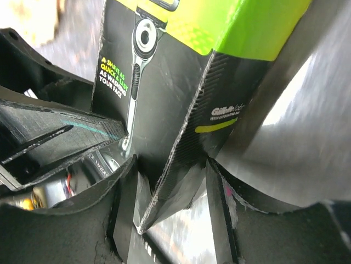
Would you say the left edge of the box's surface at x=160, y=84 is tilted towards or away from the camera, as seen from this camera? away
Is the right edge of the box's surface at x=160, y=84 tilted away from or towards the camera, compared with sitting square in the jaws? towards
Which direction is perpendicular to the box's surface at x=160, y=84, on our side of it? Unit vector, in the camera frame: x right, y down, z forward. [-0.73, 0.20, -0.65]
